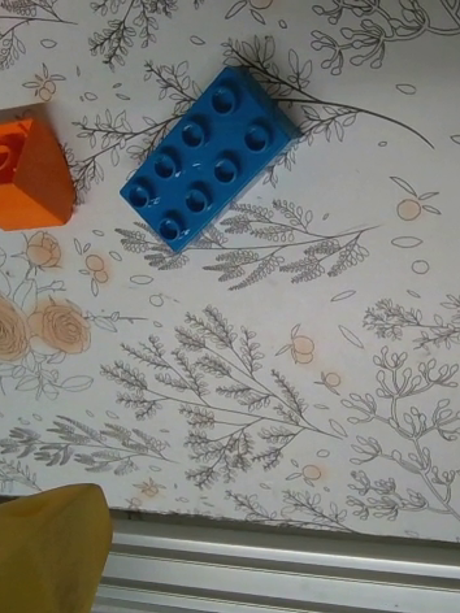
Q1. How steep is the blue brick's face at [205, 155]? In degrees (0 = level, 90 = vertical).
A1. 1 deg.

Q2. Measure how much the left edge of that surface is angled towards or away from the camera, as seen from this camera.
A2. Away by 25 deg.

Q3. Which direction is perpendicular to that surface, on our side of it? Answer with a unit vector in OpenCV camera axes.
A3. (-0.37, 0.36, -0.86)

